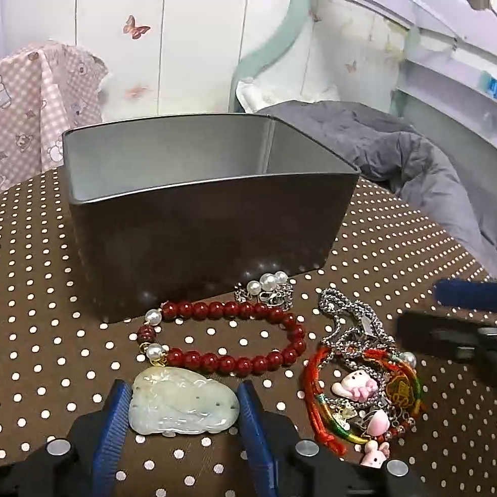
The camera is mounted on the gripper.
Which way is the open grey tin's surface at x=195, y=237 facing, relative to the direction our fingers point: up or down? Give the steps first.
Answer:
Normal (right, down, forward): [0.49, 0.61, -0.62]
Fingers: [-0.21, -0.06, 0.97]
Result: Down
